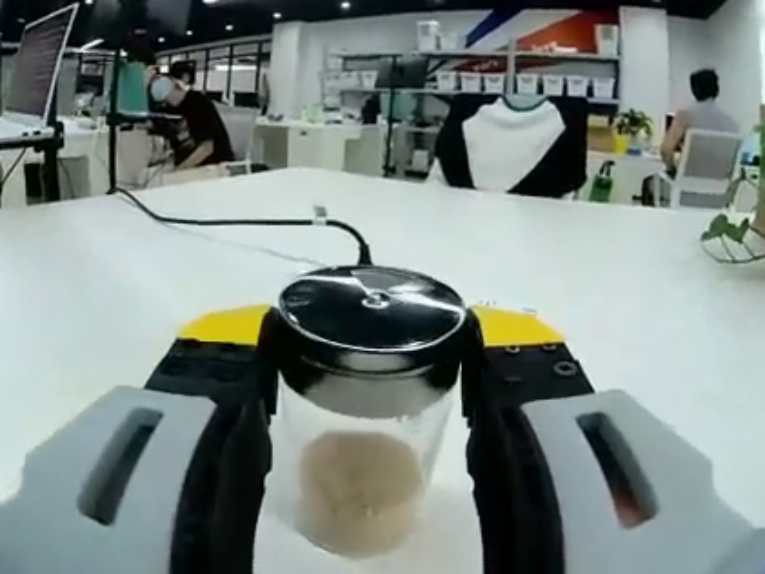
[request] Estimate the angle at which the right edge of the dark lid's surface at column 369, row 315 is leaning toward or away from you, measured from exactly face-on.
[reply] away by 6 deg
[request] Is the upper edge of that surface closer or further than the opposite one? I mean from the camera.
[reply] further
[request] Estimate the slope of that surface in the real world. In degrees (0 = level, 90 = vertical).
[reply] 6 deg
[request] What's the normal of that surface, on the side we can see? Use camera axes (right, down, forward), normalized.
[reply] [0.07, -0.85, -0.52]
